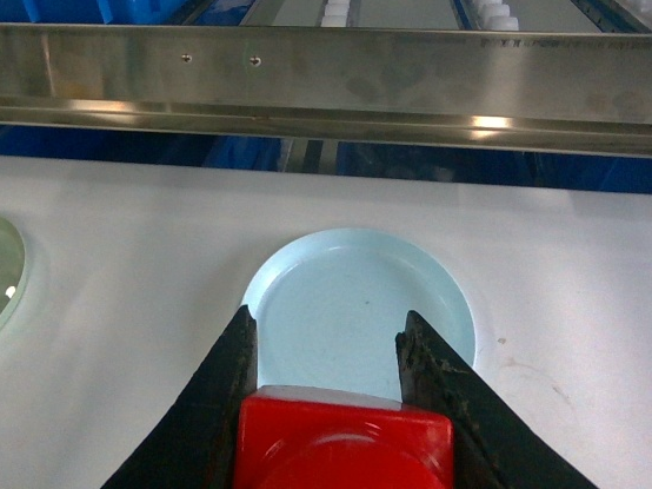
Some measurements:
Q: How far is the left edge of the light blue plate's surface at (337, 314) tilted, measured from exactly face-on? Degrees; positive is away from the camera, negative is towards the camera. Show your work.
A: Normal (right, down, forward): (0.02, -0.60, -0.80)
Result: -3
